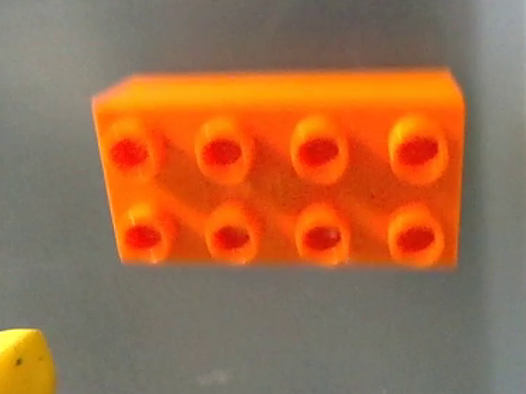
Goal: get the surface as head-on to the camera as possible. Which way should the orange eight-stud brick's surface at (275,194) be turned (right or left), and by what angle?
turn it right by 10°
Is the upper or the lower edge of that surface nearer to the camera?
the upper edge
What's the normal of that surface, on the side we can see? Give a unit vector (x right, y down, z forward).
[-0.18, 0.40, -0.90]
